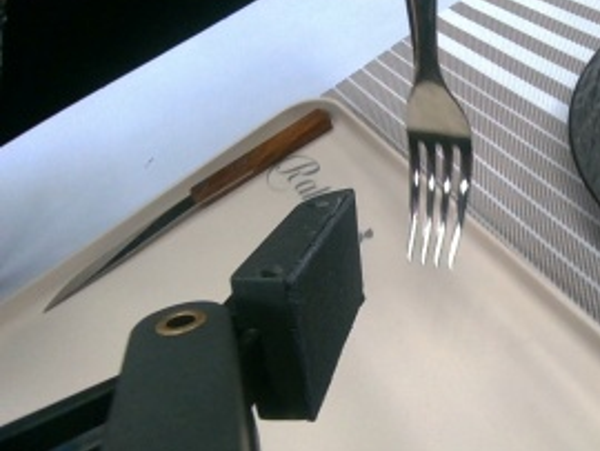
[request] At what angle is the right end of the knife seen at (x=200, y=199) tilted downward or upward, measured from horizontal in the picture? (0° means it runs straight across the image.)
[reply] 34° up
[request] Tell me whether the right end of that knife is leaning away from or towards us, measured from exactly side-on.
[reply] towards
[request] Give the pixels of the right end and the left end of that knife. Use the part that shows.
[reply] (x=327, y=113) and (x=41, y=306)
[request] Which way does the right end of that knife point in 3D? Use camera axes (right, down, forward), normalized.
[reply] [0.80, -0.59, -0.14]
